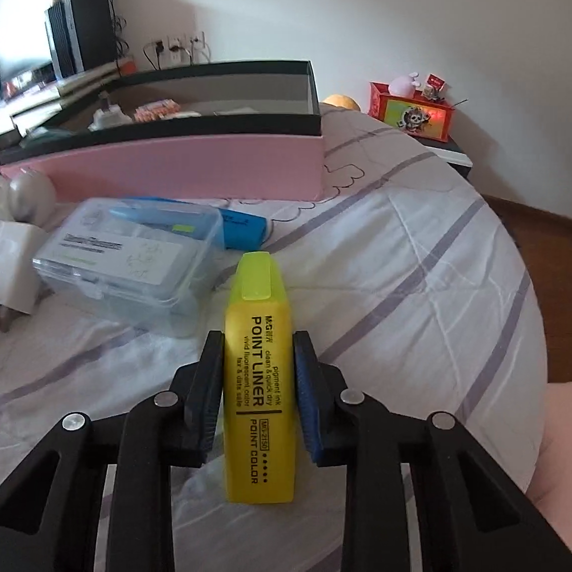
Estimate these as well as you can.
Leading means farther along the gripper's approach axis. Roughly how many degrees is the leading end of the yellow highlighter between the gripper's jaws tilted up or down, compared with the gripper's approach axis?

Up by 41°.

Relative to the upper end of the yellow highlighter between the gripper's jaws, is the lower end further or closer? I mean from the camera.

Closer.

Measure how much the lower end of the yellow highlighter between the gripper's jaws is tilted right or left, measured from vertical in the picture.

Right by 1°.

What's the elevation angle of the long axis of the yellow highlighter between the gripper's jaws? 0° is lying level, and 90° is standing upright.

9°.

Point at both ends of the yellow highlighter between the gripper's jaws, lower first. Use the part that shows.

(260, 503) and (257, 252)

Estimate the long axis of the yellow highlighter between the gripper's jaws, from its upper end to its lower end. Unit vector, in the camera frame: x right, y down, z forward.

(0.06, 0.86, -0.50)

